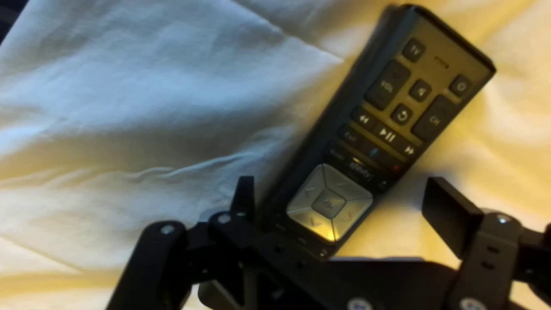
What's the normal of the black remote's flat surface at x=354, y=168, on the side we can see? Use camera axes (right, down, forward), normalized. [-0.01, 0.29, -0.96]
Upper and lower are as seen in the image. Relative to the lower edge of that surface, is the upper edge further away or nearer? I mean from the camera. Nearer
